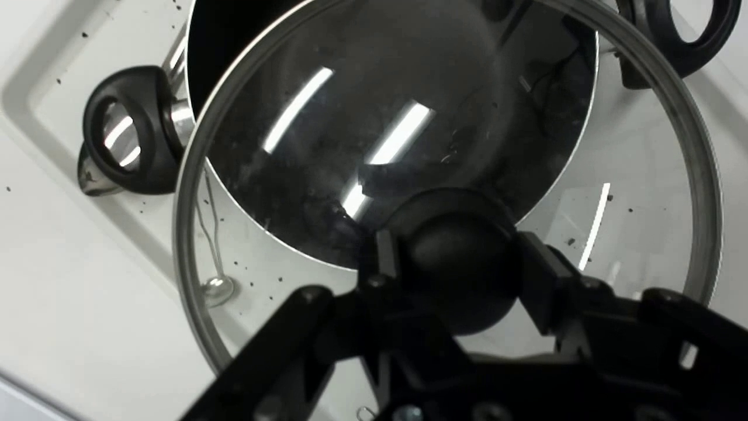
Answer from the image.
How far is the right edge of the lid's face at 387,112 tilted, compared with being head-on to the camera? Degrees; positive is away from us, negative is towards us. 2
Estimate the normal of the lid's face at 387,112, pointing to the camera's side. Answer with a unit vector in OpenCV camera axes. (0.01, 0.23, -0.97)
